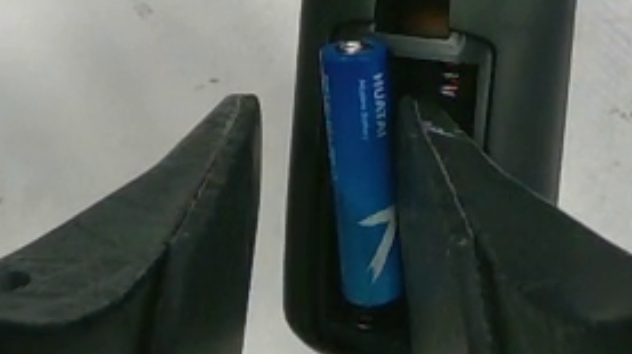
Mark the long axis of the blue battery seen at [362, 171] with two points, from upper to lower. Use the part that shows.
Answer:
[352, 41] and [372, 307]
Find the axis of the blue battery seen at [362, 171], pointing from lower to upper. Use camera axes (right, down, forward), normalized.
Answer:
(-0.09, -0.93, -0.36)
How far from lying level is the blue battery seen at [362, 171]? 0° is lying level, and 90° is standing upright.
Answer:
39 degrees.
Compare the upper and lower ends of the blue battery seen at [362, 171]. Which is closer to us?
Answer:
Upper.
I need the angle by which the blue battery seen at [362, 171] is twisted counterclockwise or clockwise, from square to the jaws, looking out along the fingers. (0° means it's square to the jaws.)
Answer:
6 degrees CCW.
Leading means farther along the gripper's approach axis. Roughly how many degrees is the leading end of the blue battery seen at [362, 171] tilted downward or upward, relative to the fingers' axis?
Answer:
51 degrees up.
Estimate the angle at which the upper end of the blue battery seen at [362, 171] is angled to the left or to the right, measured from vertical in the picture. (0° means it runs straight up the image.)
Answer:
4 degrees left.
